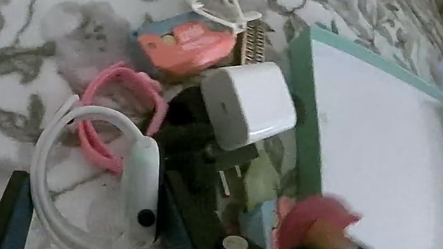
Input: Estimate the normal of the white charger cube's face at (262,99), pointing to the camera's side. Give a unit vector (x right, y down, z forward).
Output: [0.57, -0.25, -0.78]
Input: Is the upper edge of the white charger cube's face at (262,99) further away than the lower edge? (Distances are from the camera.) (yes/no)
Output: yes
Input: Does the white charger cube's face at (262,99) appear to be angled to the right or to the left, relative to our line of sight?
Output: right
